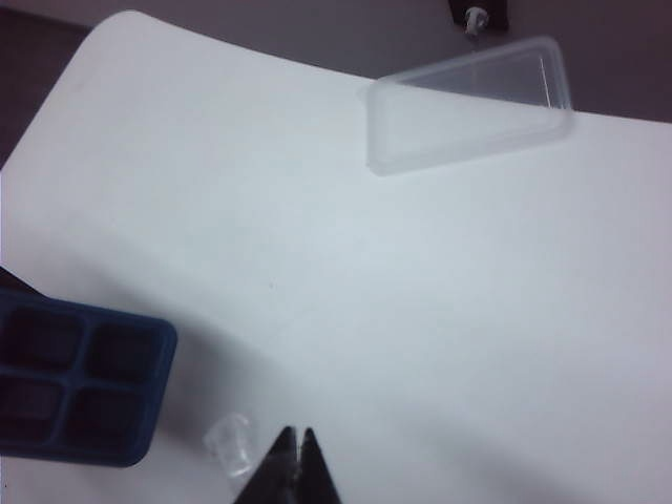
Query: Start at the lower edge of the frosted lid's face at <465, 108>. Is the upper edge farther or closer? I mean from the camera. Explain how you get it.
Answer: Normal (right, down, forward): x=-0.37, y=-0.32, z=-0.87
Result: farther
